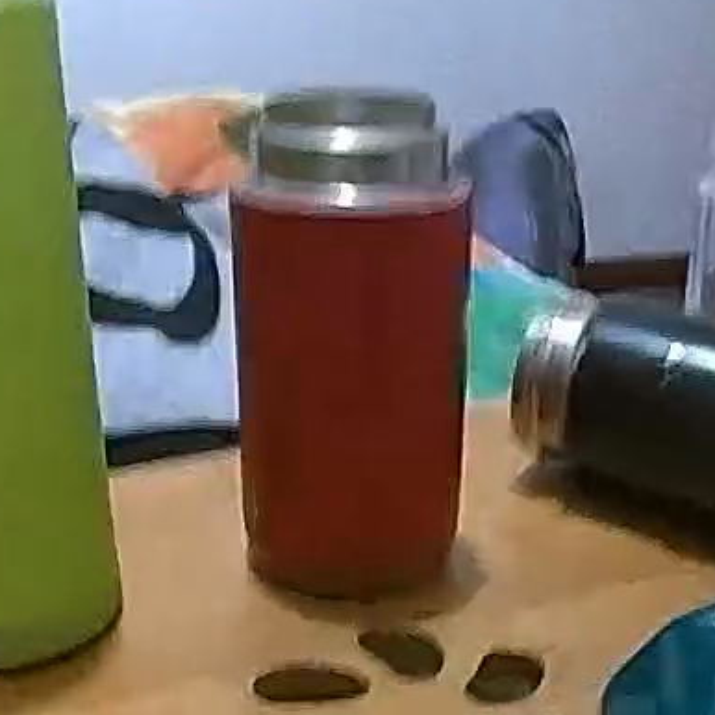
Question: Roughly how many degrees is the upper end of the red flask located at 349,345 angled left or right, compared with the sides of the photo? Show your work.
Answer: Ends: upper 346,87; lower 346,604
Result: 0 degrees

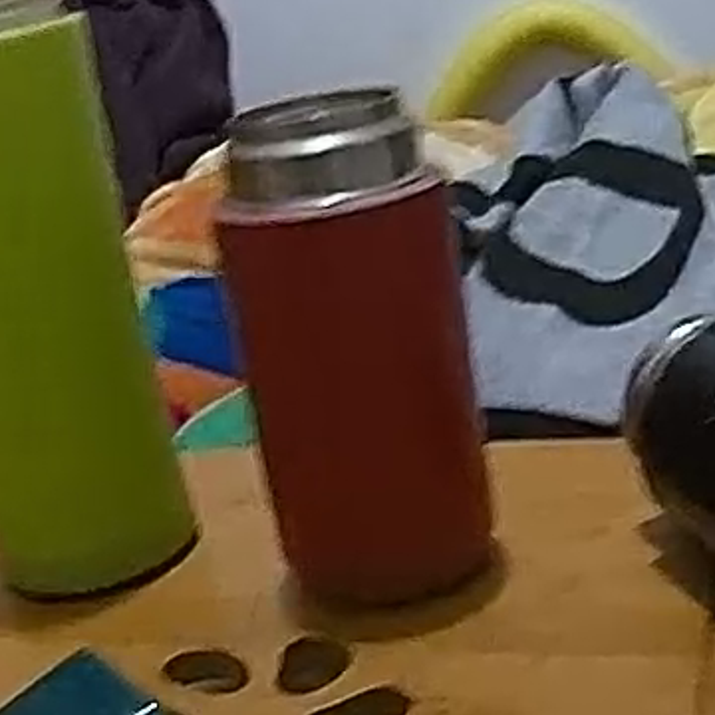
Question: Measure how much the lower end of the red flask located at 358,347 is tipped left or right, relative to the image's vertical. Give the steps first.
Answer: Ends: lower 398,602; upper 323,93
Result: 8 degrees right

